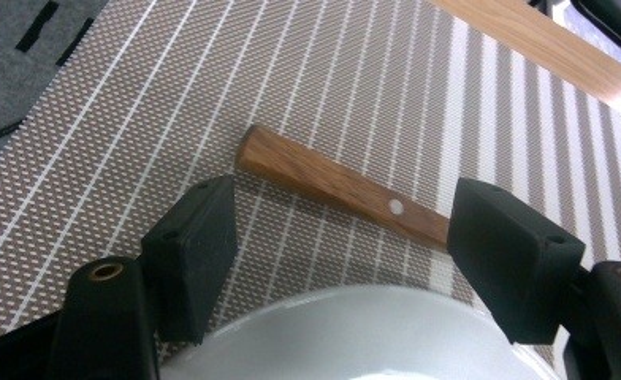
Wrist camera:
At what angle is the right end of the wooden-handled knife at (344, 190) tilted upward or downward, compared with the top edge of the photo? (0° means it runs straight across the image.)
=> downward by 25 degrees
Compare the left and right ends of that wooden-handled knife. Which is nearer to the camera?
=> the left end
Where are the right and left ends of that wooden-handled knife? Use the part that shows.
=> (451, 239) and (242, 143)
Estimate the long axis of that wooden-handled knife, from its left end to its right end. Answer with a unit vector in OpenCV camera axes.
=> [0.88, 0.39, 0.26]
